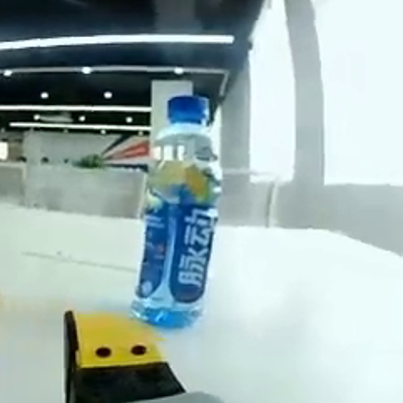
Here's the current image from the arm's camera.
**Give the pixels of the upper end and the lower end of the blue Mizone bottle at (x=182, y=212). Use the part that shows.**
(x=186, y=95) and (x=166, y=327)

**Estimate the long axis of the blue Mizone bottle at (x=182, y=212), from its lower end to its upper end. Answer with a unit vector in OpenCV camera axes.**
(0.06, -1.00, 0.01)

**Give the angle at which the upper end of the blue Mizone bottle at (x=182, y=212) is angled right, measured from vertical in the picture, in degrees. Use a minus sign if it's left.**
5

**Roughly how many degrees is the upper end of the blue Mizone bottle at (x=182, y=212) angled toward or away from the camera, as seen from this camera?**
2 deg toward.

